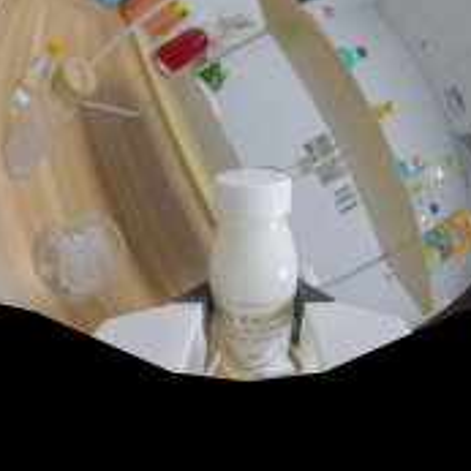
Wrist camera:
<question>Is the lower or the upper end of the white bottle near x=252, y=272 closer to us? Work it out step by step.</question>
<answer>Ends: lower x=254, y=371; upper x=250, y=169
Axis, upper to lower (right, down, forward): (0.04, 0.93, 0.37)
Result: upper</answer>
